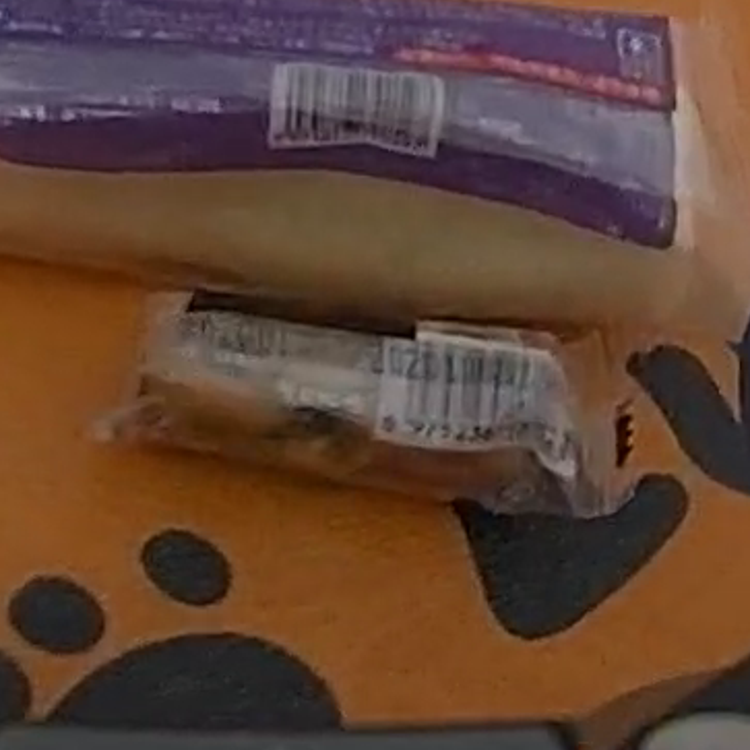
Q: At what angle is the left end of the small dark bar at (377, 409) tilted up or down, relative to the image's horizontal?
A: 10° up
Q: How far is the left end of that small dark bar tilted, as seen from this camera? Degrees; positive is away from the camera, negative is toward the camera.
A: -2
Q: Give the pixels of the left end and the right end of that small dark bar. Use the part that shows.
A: (121, 360) and (635, 449)
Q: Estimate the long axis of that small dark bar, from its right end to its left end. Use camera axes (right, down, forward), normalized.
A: x=-0.98, y=-0.18, z=-0.03
